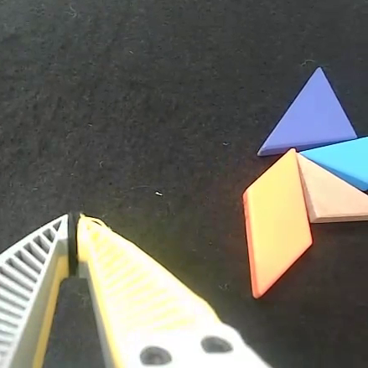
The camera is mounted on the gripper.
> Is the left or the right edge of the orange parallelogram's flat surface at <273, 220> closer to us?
left
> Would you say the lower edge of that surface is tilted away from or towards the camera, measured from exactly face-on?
towards
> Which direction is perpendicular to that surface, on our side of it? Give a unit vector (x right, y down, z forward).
(0.13, -0.43, -0.89)
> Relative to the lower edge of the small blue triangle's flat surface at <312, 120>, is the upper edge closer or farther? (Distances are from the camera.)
farther
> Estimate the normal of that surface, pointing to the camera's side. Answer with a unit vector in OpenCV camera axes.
(0.05, -0.43, -0.90)
